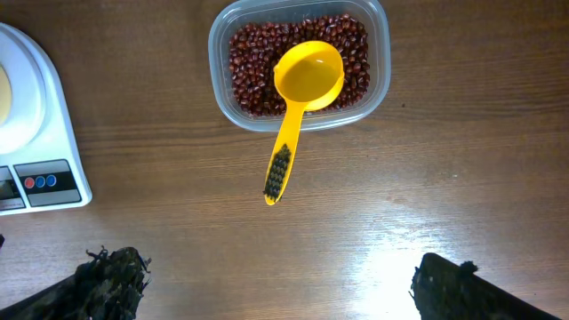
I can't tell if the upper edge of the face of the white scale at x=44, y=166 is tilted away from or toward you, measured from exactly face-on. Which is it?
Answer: Toward
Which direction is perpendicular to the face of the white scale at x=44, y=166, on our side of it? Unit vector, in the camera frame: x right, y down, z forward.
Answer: [-0.02, 0.28, -0.96]
